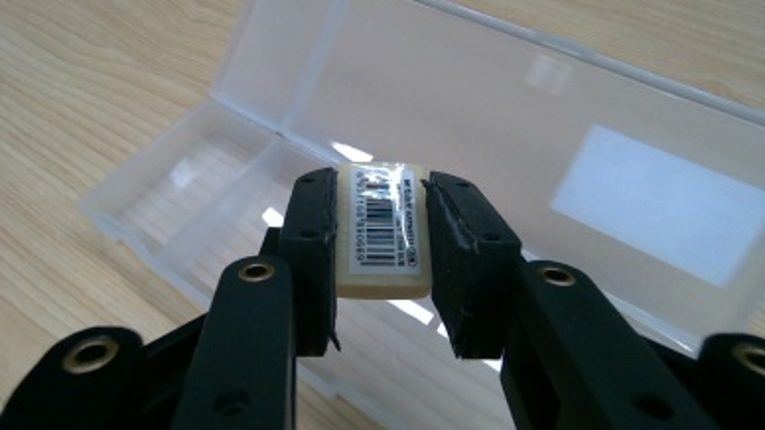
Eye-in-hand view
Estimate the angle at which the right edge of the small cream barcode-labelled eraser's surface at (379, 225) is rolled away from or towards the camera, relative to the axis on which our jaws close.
Away from the camera by 2 deg
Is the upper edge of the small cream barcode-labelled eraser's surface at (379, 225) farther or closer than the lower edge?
Farther
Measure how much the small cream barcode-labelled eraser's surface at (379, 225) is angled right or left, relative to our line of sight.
Right by 7 deg
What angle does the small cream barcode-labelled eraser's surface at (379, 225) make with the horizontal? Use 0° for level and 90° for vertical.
2 deg
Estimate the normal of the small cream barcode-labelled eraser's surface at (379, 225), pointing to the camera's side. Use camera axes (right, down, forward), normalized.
(0.11, -0.51, -0.85)
